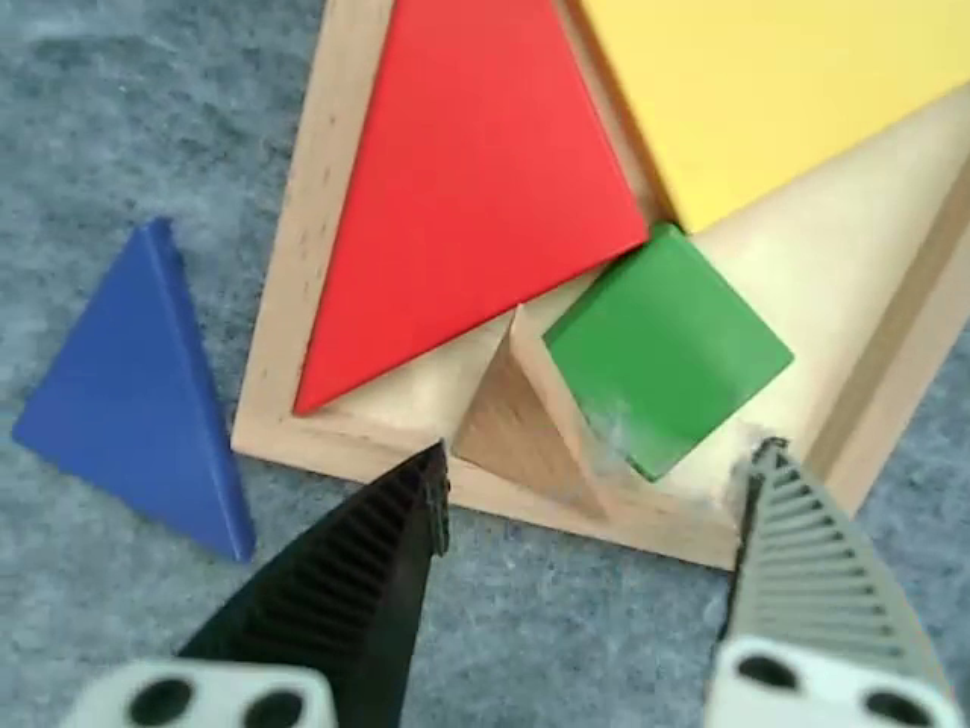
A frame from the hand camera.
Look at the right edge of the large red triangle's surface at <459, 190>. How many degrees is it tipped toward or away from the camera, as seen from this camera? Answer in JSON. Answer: {"direction": "away", "degrees": 2}
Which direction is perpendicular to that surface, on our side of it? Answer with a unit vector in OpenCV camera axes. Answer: (0.07, 0.32, -0.94)
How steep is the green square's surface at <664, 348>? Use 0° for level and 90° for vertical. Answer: 1°
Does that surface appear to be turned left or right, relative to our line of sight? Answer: right
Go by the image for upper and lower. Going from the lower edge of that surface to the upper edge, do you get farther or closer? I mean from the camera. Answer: closer
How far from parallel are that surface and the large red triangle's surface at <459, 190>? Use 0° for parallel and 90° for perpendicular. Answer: 1°
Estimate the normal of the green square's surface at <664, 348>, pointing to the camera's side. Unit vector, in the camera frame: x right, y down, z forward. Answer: (0.08, 0.32, -0.95)
